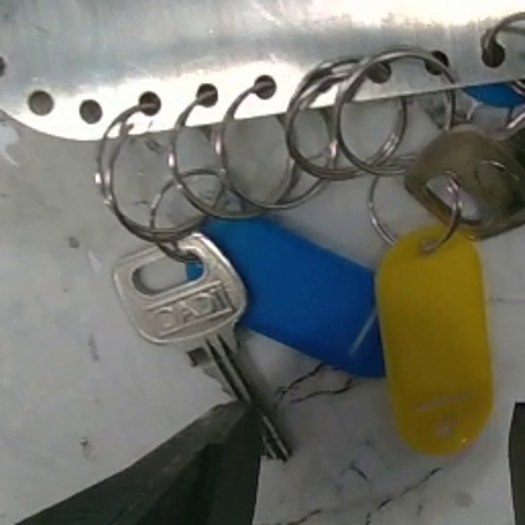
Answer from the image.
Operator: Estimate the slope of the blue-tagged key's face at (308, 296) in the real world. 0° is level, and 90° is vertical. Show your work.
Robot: Normal (right, down, forward): x=-0.13, y=0.26, z=-0.96
Up: x=-0.09, y=0.29, z=-0.95
Result: 2 deg
